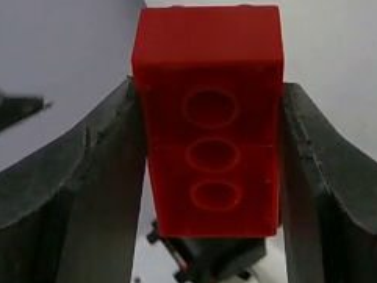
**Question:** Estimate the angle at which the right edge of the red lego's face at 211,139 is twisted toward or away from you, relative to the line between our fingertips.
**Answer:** Away by 1°.

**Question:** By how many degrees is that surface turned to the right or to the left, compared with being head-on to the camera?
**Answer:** Left by 2°.

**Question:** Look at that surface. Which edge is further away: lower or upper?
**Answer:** Lower.

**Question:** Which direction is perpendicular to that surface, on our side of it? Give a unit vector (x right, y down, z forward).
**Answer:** [-0.05, 0.75, -0.66]

